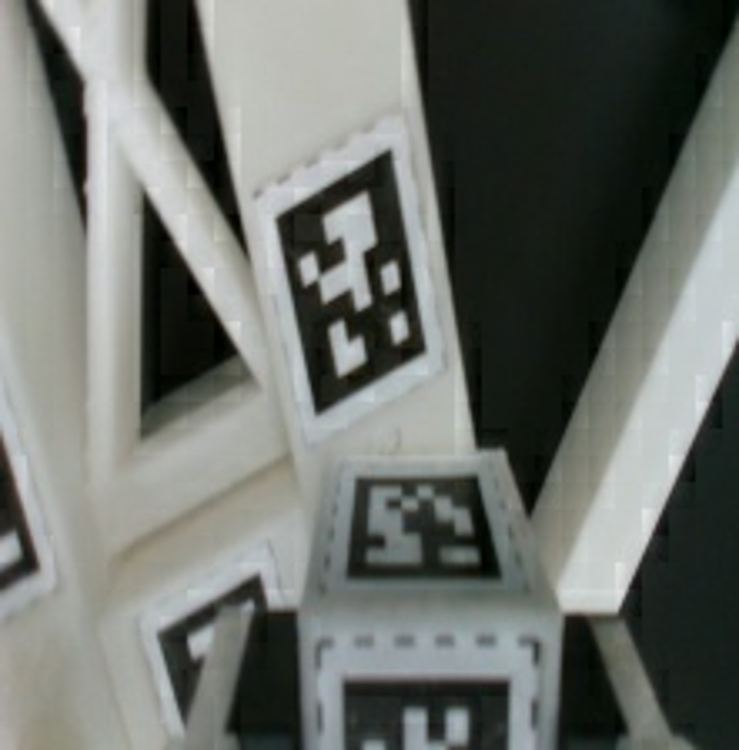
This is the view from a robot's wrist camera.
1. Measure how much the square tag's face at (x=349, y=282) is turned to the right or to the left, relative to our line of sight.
left by 3°
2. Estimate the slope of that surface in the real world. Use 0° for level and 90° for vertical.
4°
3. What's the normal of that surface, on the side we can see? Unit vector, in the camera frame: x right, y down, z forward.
(-0.01, 0.21, -0.98)
